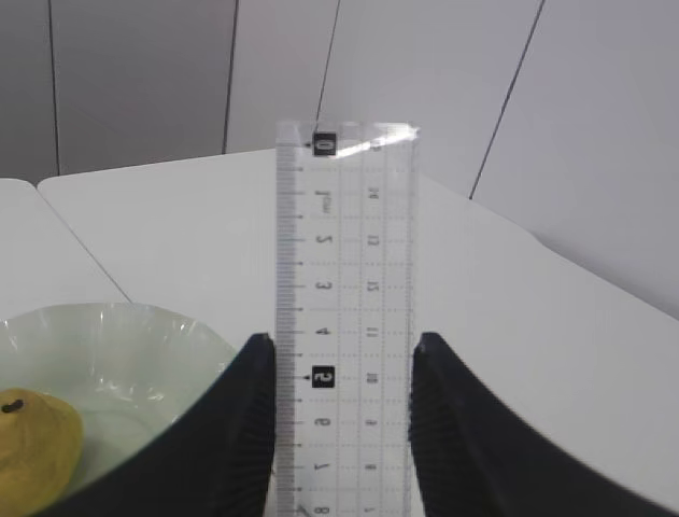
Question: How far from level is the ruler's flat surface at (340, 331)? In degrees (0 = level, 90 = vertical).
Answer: 64°

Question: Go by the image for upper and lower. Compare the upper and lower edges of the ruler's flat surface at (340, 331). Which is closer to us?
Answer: Upper

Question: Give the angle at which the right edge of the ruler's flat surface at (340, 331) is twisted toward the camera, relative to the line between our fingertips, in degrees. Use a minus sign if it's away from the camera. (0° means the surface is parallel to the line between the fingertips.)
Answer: -4

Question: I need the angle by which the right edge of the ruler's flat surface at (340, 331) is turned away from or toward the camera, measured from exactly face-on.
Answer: 5° away

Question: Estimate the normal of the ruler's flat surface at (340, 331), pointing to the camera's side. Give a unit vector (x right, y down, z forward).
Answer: x=0.08, y=0.10, z=-0.99

